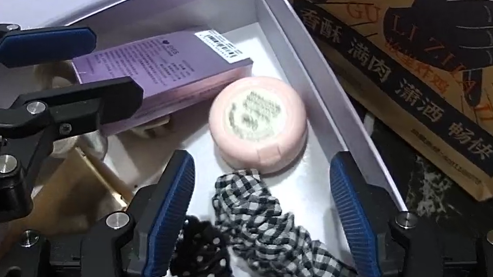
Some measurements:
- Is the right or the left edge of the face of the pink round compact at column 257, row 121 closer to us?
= right
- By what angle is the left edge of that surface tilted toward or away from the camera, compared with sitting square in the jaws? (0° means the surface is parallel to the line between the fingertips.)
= 7° away
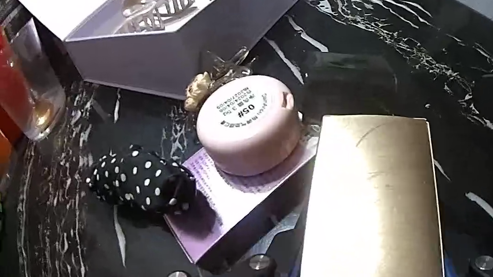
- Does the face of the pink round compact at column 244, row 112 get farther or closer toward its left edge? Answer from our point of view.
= farther
